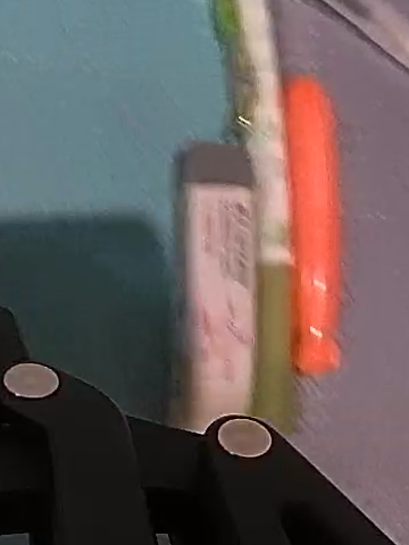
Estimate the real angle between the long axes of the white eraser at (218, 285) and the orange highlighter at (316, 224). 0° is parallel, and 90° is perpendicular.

3°

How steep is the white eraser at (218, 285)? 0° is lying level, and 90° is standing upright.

1°

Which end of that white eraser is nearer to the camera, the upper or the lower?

Lower

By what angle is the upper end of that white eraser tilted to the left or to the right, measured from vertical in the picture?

1° left

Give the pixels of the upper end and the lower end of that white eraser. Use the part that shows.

(210, 141) and (216, 429)

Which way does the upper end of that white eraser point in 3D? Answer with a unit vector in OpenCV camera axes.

[-0.05, -0.99, 0.16]

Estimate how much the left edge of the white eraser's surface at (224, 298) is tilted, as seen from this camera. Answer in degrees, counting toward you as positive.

25

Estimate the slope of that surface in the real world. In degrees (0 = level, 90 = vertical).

2°

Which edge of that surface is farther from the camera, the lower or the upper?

Upper

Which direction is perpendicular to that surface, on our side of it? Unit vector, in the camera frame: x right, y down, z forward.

[0.39, -0.16, -0.90]

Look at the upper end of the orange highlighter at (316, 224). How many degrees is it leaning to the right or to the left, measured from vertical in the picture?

2° left

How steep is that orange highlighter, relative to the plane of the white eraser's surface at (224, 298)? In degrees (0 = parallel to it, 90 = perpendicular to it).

2°

